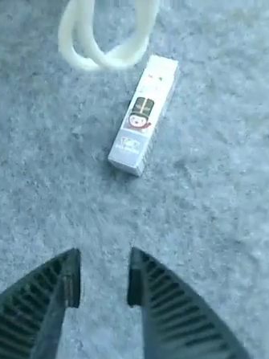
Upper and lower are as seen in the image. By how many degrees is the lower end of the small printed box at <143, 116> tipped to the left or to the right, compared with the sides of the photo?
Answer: 20° left
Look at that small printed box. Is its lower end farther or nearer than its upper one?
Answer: nearer
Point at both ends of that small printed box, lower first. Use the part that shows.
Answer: <123, 170> and <165, 57>
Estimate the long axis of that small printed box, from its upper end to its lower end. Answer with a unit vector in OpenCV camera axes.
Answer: (-0.33, 0.93, -0.17)
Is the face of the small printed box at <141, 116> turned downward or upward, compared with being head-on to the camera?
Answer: up
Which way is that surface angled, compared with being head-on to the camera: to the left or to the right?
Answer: left
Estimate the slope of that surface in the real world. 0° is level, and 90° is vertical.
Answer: 1°
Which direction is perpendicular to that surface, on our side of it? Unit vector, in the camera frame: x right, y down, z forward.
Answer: (-0.15, -0.24, -0.96)
